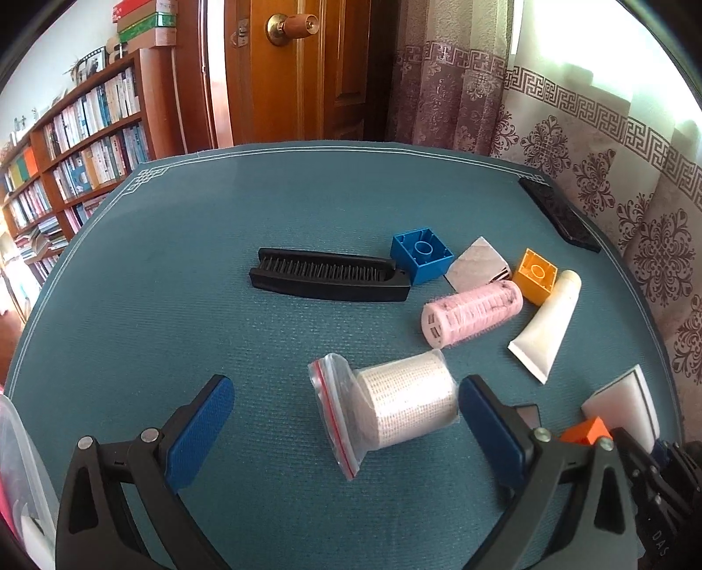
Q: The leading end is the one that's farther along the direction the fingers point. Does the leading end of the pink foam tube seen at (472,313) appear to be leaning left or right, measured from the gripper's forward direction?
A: Right.
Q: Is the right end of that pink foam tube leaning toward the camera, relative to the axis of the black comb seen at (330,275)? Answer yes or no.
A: No.
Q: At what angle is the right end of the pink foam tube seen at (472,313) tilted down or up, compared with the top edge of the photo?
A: Up by 24°.
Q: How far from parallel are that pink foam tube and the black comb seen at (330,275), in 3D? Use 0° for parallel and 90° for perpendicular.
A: 28°.
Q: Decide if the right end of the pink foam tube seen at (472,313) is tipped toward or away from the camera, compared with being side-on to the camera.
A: Away from the camera.
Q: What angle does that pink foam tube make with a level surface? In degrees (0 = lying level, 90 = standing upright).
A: 3°.
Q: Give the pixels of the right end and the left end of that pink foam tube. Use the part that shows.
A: (520,290) and (423,334)
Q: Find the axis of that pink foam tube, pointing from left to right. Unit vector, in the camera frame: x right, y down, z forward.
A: (0.93, -0.28, 0.25)
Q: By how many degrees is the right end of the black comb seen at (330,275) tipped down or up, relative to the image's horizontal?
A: Down by 6°.
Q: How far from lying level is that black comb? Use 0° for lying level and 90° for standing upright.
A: 0°.
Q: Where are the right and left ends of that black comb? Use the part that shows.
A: (410,284) and (249,268)
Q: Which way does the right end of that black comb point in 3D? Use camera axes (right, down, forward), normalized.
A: (0.99, 0.11, -0.03)
